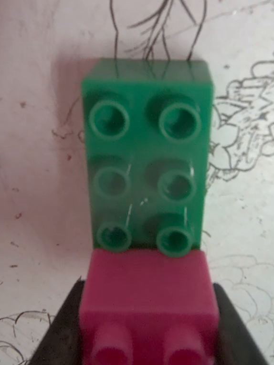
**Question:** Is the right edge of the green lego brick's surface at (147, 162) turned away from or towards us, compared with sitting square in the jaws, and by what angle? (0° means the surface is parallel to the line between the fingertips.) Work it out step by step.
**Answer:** Normal (right, down, forward): (-0.07, 0.50, -0.86)
Line between the fingertips: (1.00, 0.00, -0.04)
Result: 2 deg towards

